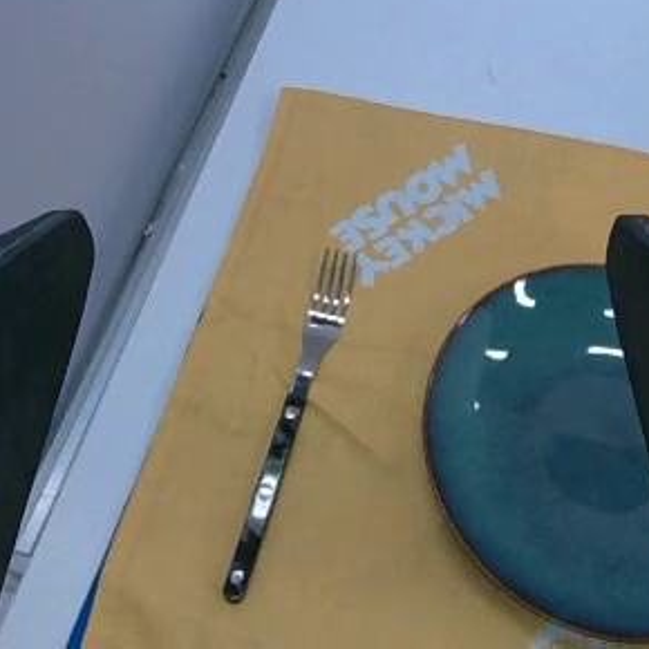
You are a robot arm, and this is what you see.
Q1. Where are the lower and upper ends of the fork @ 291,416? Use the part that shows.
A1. 228,601 and 347,253

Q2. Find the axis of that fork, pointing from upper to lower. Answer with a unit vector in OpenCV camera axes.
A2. x=-0.29, y=0.86, z=-0.42

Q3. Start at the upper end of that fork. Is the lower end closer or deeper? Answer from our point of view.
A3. closer

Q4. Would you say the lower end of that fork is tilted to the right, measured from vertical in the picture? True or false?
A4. false

